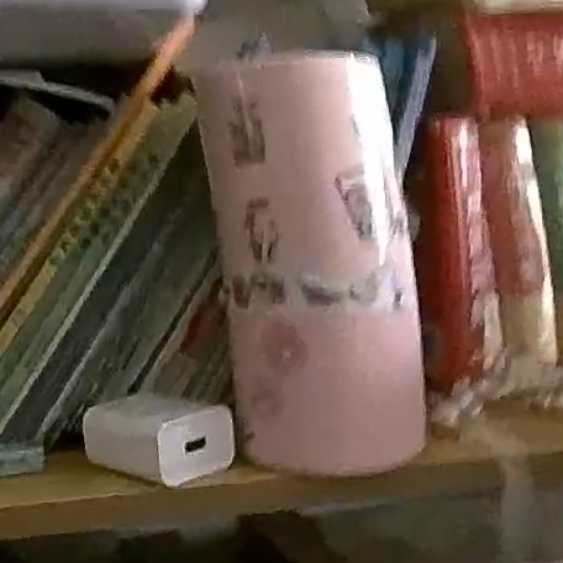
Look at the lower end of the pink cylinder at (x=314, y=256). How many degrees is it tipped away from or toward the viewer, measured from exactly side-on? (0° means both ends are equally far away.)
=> Away from the viewer by 4°.
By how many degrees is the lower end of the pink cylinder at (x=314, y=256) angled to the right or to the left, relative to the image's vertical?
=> To the right by 6°.
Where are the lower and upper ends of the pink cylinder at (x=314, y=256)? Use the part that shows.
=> (x=326, y=475) and (x=281, y=39)
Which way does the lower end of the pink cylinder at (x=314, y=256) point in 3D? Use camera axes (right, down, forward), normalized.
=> (0.06, 0.99, 0.08)
